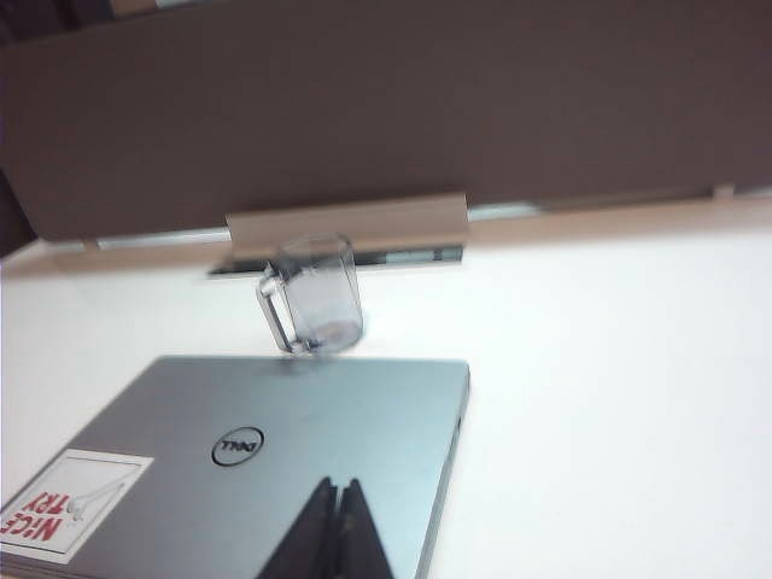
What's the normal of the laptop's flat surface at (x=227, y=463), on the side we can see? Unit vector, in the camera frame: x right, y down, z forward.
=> [-0.18, -0.87, -0.47]
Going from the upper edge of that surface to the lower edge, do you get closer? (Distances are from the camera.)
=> Yes
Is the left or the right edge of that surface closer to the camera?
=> Right
